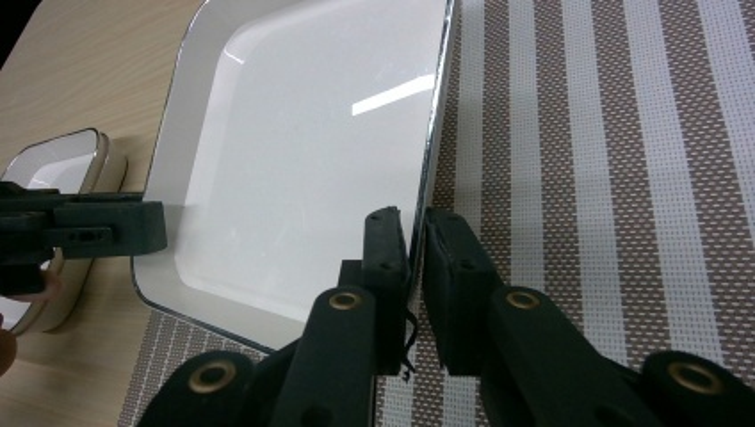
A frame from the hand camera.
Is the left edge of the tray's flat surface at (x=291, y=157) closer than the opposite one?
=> no
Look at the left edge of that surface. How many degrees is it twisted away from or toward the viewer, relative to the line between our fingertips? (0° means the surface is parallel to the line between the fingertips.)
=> 28° away
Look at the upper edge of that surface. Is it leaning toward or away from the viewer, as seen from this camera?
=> away
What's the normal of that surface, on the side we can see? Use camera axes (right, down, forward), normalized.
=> x=-0.46, y=-0.21, z=-0.86
